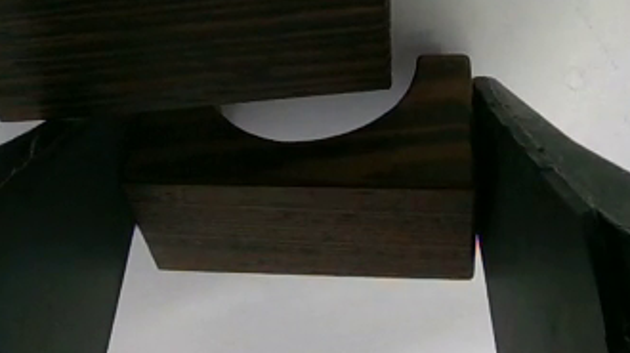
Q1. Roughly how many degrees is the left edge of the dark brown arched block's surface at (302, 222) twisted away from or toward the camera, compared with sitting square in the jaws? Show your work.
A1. Normal (right, down, forward): (-0.10, 0.80, -0.59)
Line between the fingertips: (1.00, 0.01, -0.04)
Result: Away from the camera by 4 deg.

